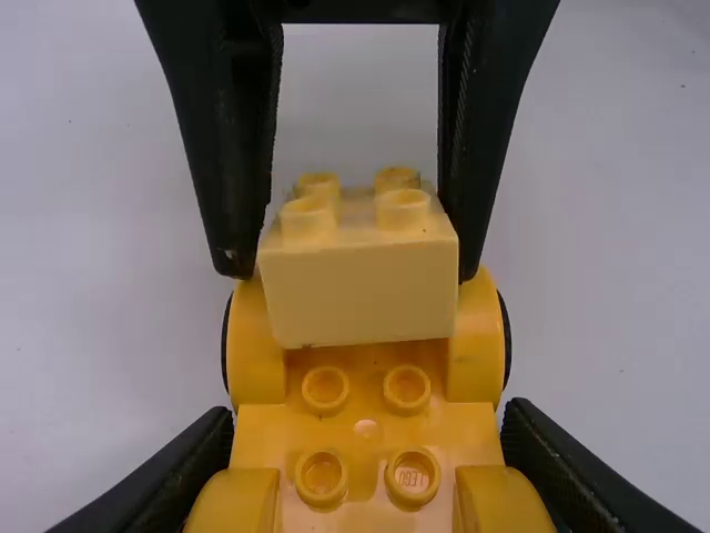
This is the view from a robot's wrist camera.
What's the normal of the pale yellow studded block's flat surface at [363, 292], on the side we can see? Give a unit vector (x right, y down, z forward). [0.00, 0.42, -0.91]
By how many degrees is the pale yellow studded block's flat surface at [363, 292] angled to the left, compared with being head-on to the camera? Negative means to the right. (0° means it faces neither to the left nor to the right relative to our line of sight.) -1
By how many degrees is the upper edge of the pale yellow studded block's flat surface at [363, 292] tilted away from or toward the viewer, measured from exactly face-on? 28° toward.
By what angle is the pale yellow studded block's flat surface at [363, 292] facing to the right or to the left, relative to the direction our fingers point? 1° right.
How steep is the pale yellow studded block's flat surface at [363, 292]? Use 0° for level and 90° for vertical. 64°.
